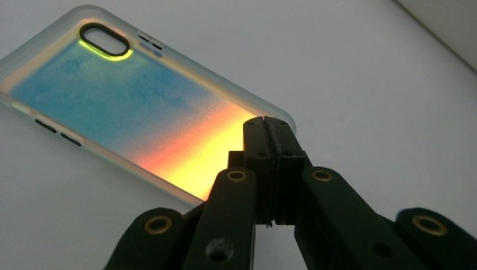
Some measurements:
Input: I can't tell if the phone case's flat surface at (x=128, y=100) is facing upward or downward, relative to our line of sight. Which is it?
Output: upward
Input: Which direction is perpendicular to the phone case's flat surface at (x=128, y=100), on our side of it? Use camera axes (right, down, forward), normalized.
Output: x=0.26, y=-0.43, z=-0.86
